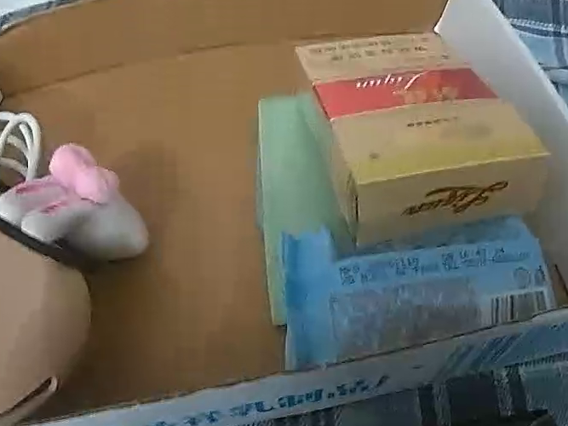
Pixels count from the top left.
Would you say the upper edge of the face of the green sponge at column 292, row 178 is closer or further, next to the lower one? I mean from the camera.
Further
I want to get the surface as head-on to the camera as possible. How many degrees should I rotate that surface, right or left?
Turn it 3 degrees right
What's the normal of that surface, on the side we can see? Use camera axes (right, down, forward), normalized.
x=-0.06, y=-0.53, z=-0.84
